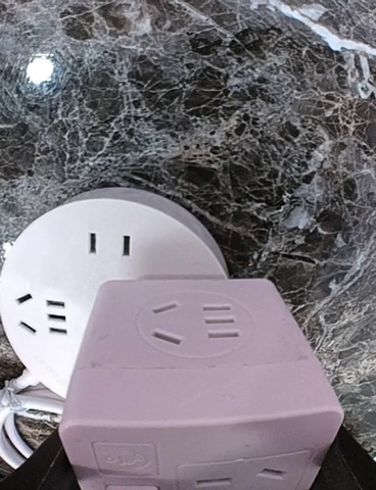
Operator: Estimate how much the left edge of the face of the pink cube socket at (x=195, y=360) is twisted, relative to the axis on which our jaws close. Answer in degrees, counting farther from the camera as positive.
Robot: -4
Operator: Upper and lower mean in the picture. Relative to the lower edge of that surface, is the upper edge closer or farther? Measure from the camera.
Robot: Farther.
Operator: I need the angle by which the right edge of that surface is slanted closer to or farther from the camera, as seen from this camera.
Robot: 4° farther.
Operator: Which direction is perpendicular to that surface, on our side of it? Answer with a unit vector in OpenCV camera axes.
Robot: x=0.04, y=-0.92, z=-0.39
